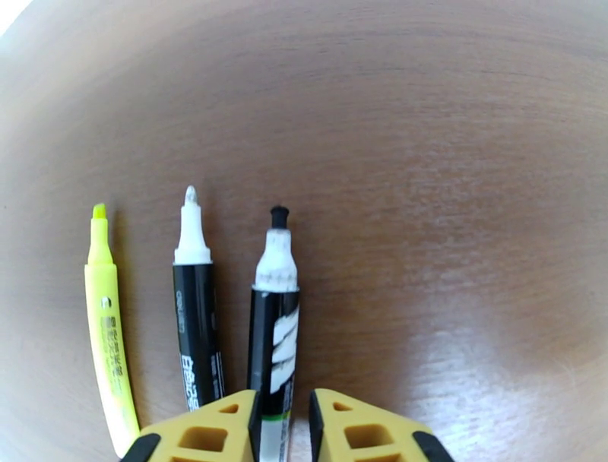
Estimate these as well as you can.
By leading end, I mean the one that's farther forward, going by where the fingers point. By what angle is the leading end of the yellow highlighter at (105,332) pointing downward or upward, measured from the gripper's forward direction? up by 60°
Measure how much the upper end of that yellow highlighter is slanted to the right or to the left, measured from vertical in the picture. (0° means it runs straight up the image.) left by 7°
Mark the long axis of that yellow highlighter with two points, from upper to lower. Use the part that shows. (101,203) and (131,456)
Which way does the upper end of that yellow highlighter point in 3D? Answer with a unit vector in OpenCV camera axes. (-0.03, -1.00, 0.08)
